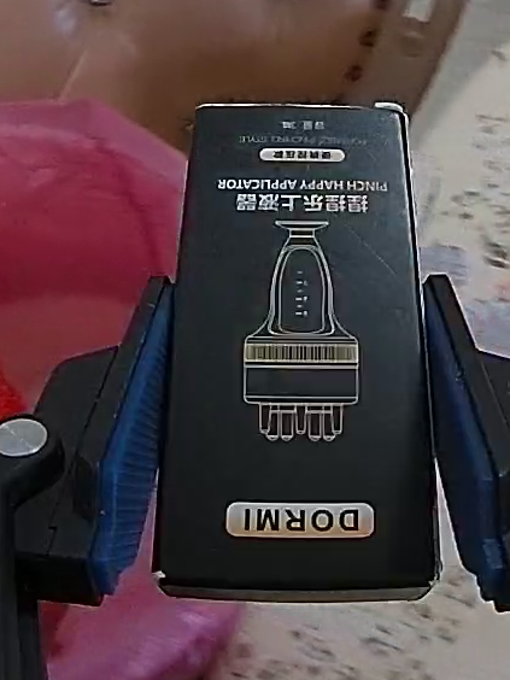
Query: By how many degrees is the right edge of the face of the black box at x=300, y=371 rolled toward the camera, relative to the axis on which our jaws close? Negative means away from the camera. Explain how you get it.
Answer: Normal (right, down, forward): (-0.05, -0.39, -0.92)
Line between the fingertips: (1.00, 0.01, -0.05)
Result: 0
